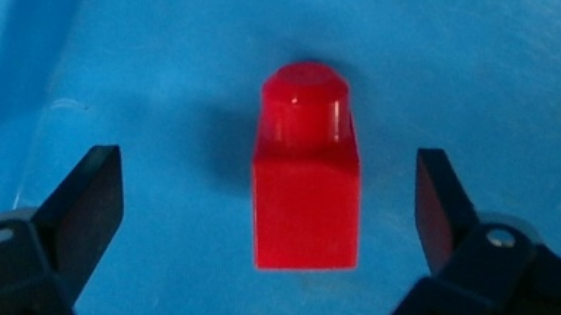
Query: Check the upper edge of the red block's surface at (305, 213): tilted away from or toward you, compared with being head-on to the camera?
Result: Toward
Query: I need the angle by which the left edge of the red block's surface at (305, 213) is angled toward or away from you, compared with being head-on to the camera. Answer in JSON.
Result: {"direction": "away", "degrees": 2}
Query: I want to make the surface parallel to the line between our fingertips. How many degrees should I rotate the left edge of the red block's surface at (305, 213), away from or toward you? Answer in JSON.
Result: {"turn": "toward", "degrees": 2}
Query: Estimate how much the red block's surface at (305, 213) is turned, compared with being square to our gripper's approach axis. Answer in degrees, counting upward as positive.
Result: -6
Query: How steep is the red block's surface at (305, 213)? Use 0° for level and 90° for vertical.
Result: 4°
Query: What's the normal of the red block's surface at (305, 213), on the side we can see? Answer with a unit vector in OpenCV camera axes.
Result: x=-0.07, y=0.48, z=-0.87
